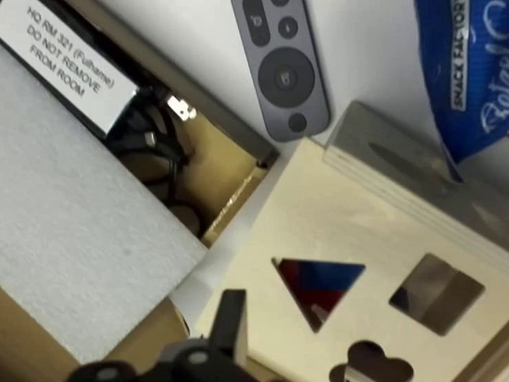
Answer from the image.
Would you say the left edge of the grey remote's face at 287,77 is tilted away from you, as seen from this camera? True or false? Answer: True.
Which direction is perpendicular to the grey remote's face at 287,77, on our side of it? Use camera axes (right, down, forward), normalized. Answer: [-0.22, 0.30, -0.93]
